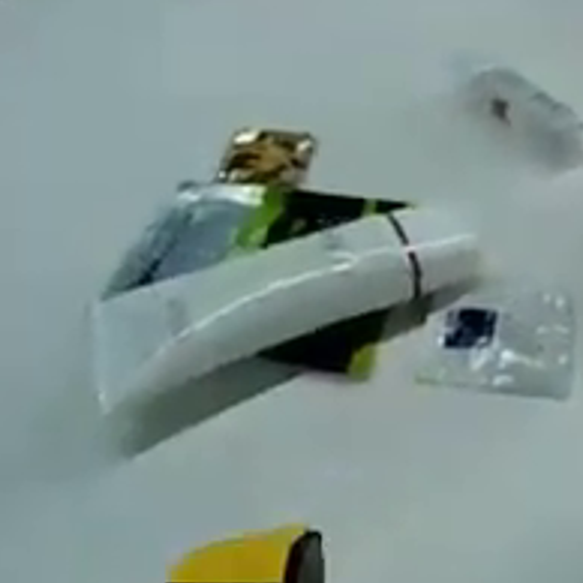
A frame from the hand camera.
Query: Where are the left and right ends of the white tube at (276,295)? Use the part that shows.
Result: (88,367) and (472,229)
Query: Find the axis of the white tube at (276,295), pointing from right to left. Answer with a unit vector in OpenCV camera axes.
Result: [-0.95, 0.32, -0.05]
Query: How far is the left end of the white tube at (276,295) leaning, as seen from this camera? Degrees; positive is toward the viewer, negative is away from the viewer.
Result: 2
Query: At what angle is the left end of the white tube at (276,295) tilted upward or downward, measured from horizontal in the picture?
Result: 20 degrees down
